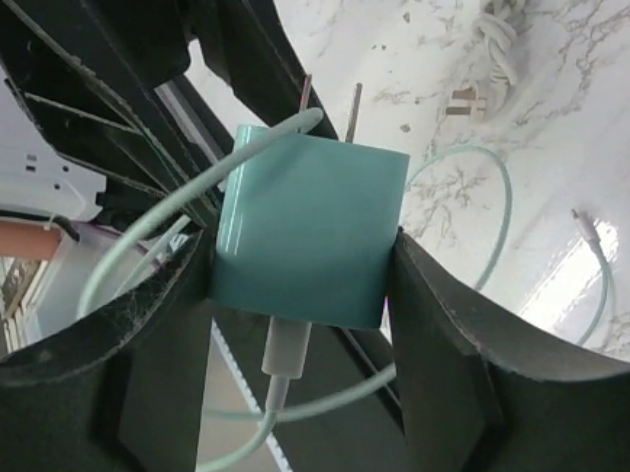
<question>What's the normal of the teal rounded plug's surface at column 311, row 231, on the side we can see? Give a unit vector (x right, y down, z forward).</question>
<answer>[0.05, 0.09, -0.99]</answer>
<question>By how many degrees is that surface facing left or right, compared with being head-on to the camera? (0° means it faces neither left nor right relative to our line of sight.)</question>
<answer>Right by 3°.</answer>
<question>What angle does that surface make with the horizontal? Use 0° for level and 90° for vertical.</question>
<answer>49°.</answer>
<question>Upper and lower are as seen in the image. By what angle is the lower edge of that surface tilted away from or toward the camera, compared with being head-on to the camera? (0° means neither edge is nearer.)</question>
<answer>Away by 5°.</answer>
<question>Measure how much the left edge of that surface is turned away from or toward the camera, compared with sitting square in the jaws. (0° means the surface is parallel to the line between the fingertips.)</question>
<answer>Toward by 2°.</answer>
